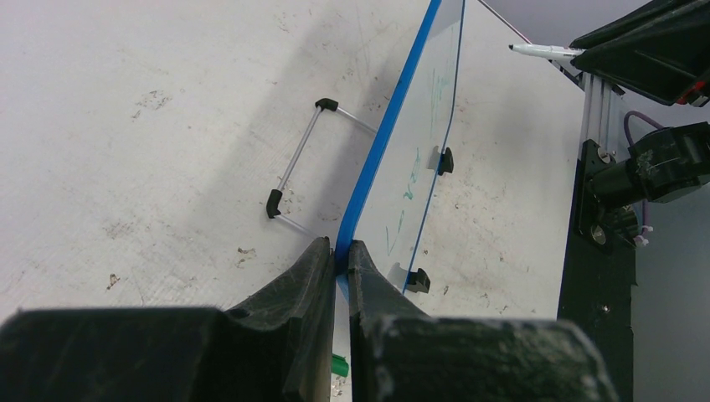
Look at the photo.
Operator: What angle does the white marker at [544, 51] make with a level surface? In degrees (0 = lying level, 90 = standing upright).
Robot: 23 deg
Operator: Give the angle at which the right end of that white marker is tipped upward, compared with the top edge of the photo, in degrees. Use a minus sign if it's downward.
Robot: -7
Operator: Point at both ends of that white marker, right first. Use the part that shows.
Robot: [582, 56] and [509, 47]
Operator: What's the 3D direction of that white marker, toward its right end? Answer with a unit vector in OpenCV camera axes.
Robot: (0.99, 0.14, -0.04)
